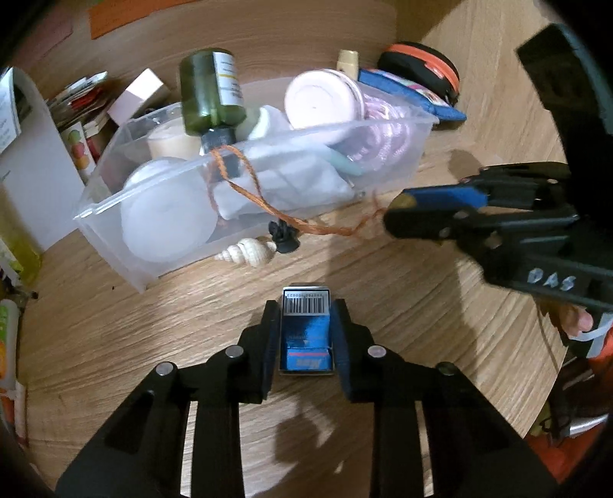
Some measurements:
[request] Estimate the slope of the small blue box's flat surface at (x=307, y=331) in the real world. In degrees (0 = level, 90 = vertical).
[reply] 8°.
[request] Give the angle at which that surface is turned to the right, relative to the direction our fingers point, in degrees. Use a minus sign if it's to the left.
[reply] 3
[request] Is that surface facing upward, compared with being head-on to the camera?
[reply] Yes.
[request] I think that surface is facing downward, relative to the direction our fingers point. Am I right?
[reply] No.
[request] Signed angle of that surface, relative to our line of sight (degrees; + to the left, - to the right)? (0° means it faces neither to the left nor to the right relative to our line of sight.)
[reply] -3
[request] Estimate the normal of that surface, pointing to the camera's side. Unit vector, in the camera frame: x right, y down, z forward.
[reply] x=0.05, y=-0.50, z=-0.87
